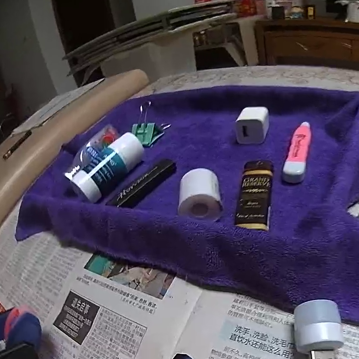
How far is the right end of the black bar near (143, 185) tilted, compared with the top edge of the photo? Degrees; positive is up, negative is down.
38
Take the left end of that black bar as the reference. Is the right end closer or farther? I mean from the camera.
farther
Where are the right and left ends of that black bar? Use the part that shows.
(174, 161) and (113, 210)
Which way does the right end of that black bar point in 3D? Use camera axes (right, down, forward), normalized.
[0.74, -0.55, 0.40]
